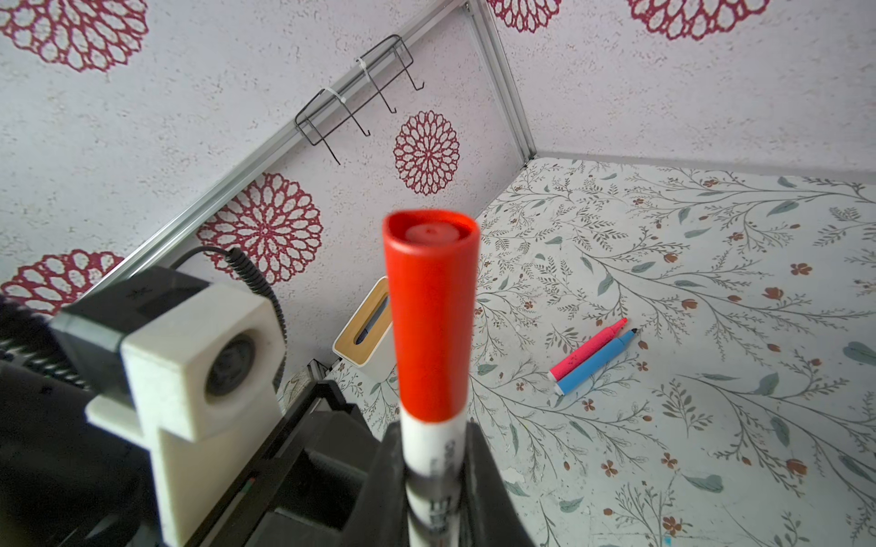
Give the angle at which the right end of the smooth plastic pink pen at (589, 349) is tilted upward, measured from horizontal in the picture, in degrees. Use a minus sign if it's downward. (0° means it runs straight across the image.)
38

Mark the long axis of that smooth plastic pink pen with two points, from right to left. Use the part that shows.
(627, 319) and (553, 376)

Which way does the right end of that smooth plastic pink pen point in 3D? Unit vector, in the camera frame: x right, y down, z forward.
(0.81, -0.58, -0.01)

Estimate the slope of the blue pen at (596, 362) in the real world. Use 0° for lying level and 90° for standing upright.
0 degrees

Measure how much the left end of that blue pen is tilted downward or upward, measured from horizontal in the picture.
38 degrees down

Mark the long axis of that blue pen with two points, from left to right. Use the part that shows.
(556, 392) and (637, 330)

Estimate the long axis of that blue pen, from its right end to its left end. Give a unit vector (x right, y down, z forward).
(-0.80, 0.59, 0.03)

